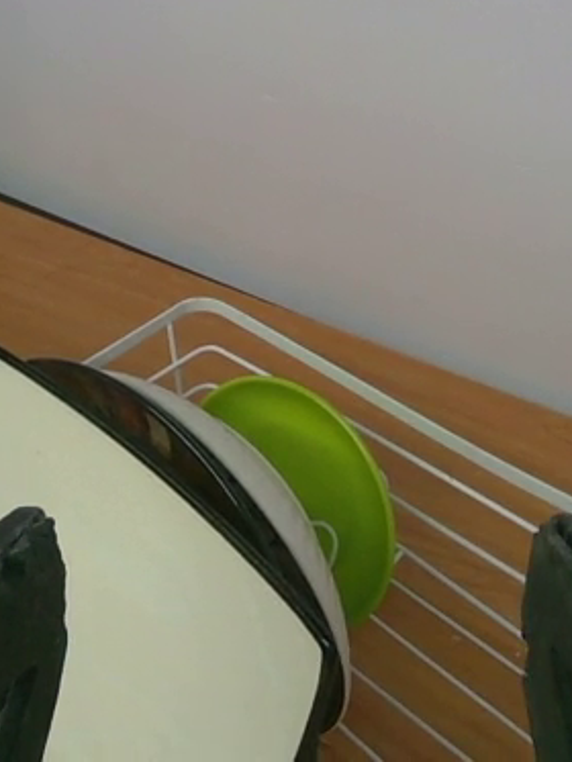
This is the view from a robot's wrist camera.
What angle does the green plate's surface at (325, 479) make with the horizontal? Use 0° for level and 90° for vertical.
67 deg
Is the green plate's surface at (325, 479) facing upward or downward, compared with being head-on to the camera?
down
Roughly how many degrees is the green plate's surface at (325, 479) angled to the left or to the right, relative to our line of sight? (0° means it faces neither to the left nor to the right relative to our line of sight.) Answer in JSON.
{"direction": "left", "degrees": 32}
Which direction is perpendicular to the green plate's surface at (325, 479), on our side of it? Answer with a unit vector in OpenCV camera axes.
x=-0.56, y=0.16, z=-0.81
